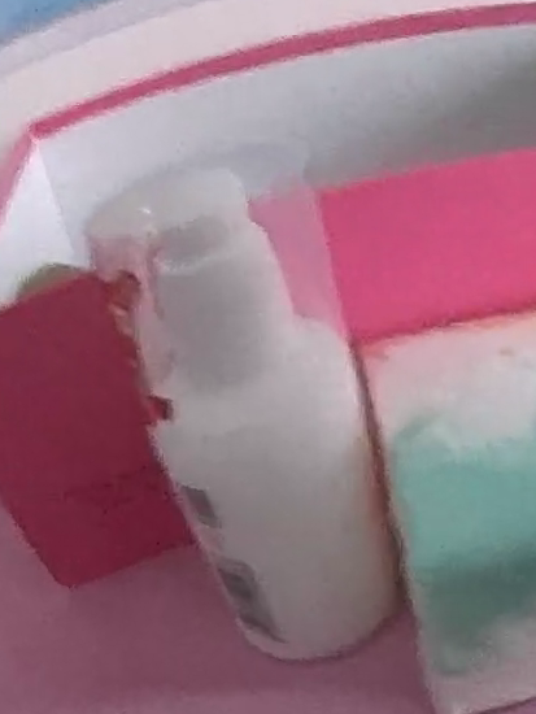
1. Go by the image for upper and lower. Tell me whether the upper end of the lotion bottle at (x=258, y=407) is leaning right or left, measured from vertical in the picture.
left
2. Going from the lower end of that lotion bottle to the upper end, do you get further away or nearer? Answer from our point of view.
nearer
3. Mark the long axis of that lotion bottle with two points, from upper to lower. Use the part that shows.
(x=200, y=159) and (x=337, y=654)
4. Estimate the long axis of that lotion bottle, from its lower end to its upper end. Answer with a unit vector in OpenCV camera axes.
(-0.26, -0.91, -0.32)
